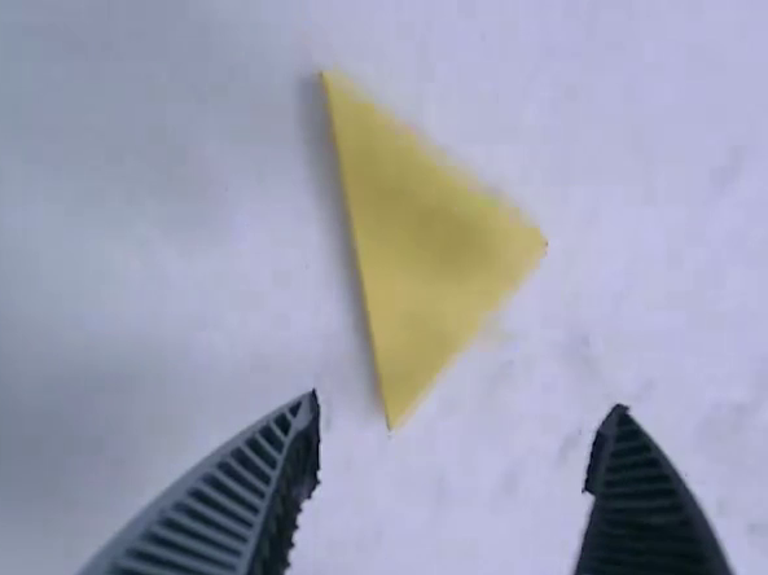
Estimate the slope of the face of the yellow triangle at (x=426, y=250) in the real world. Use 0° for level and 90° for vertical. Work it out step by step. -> Normal (right, down, forward): [0.05, 0.33, -0.94]
Up: [0.03, 0.33, -0.94]
Result: 1°
